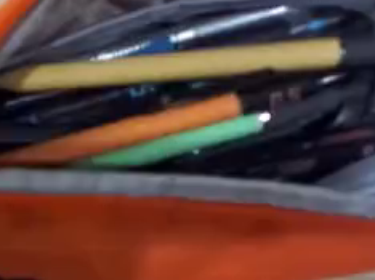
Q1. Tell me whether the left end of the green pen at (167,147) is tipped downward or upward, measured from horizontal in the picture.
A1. Down.

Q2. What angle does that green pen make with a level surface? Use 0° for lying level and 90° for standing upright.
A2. 6 deg.

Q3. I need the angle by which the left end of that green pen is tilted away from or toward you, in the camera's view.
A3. Toward by 11 deg.

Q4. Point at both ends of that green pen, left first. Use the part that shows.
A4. (75,170) and (271,120)

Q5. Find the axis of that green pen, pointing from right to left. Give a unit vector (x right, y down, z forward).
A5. x=-0.95, y=0.25, z=-0.21

